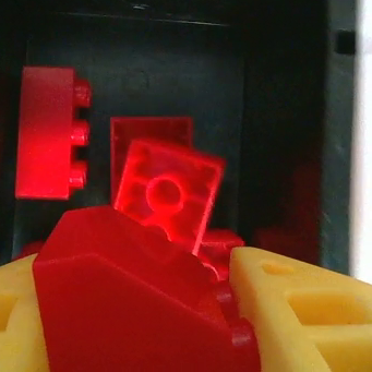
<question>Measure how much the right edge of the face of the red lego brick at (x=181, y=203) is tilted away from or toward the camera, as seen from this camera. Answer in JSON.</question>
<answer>{"direction": "toward", "degrees": 7}</answer>
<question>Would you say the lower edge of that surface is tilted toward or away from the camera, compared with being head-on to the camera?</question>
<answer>Away</answer>
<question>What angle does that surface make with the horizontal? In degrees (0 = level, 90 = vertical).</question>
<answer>14 degrees</answer>
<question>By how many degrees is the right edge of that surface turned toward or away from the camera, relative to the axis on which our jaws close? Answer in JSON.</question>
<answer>{"direction": "toward", "degrees": 10}</answer>
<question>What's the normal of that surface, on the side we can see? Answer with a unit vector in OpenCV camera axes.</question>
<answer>(-0.10, 0.12, -0.99)</answer>
